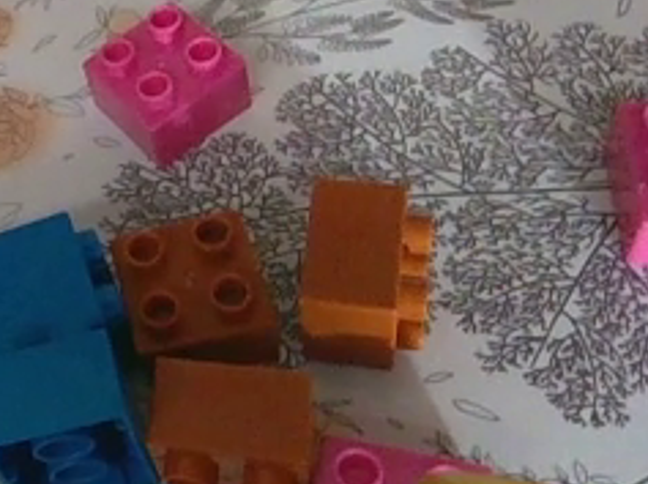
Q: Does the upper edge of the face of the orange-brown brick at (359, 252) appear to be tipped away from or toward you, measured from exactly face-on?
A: Away from me
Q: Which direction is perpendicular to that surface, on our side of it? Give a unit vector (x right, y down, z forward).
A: [-0.01, -0.48, -0.88]
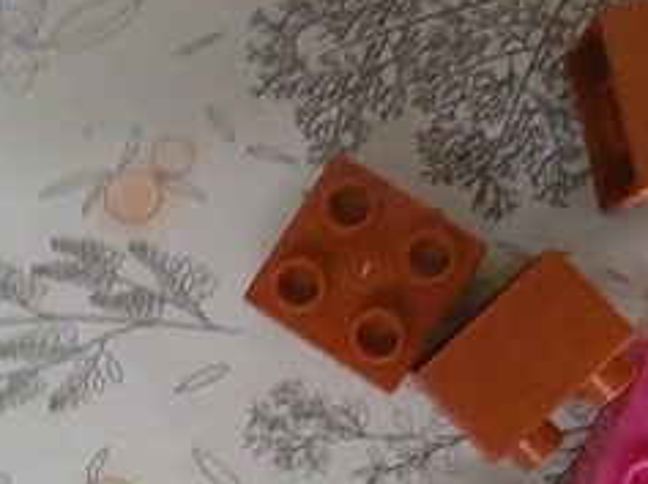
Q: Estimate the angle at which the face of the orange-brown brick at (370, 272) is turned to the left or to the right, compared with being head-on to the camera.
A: To the left by 3°
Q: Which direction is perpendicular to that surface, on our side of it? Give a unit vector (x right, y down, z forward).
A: [-0.10, -0.04, -0.99]
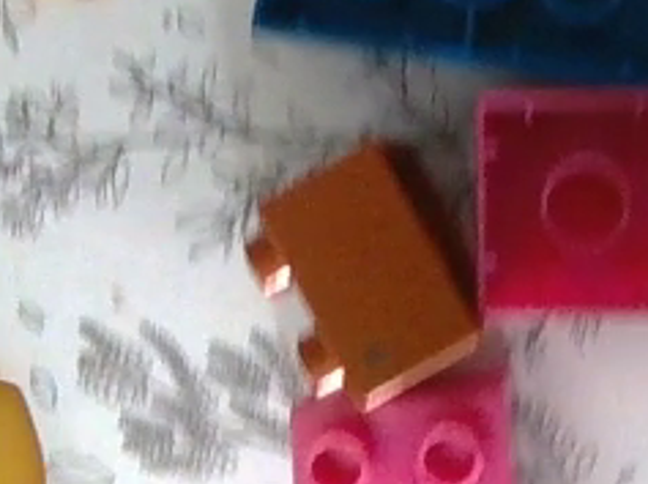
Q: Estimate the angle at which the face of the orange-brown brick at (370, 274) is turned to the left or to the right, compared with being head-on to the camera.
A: To the left by 12°
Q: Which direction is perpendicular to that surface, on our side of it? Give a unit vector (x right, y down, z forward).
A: [-0.25, 0.07, -0.96]
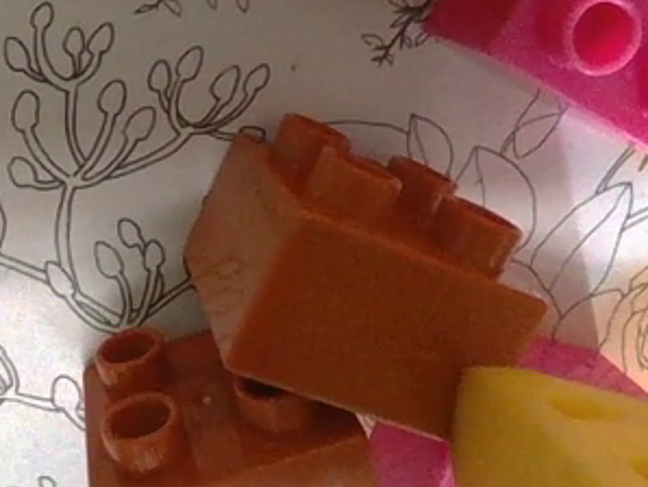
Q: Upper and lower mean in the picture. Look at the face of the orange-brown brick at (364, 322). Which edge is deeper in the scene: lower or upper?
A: The lower edge
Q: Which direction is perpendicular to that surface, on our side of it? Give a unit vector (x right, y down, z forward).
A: [0.26, 0.37, -0.89]
